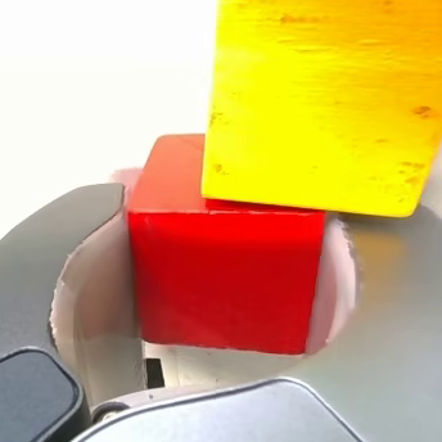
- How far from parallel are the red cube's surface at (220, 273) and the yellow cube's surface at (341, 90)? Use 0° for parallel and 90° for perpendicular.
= 4 deg
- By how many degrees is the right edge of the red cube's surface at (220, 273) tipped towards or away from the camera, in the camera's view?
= 2 deg towards the camera
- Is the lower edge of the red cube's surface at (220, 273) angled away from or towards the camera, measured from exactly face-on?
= away from the camera
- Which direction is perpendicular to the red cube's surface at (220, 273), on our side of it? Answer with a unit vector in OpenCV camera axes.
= (-0.03, 0.45, -0.89)
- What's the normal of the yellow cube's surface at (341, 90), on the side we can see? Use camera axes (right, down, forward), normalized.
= (-0.08, 0.50, -0.86)
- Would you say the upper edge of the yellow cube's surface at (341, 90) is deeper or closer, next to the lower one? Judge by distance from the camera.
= closer
